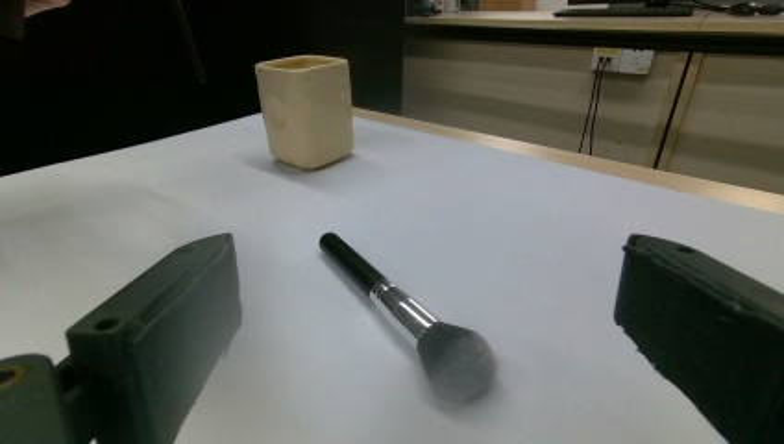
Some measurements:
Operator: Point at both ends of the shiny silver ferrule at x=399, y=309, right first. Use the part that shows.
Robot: x=425, y=334 and x=374, y=285
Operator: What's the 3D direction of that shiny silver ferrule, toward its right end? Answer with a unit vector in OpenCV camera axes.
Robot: [0.56, 0.39, -0.73]
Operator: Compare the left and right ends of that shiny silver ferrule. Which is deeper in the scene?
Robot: Left.
